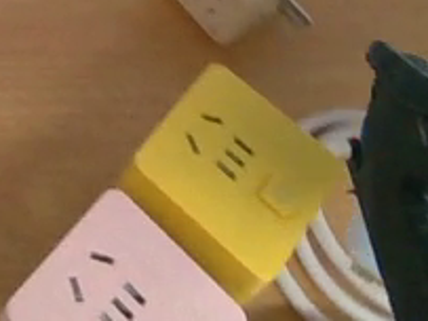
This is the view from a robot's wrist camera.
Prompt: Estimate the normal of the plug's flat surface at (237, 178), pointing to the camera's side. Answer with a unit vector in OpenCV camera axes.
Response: [0.30, -0.39, -0.87]

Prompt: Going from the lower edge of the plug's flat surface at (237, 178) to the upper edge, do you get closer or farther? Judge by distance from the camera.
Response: farther

